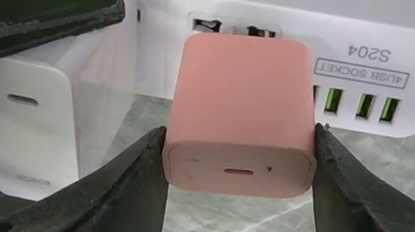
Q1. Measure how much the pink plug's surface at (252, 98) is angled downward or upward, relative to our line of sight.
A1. up by 38 degrees

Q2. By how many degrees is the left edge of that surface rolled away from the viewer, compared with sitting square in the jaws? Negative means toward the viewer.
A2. -3

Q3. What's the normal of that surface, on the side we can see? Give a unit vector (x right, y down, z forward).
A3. x=-0.03, y=-0.59, z=-0.80

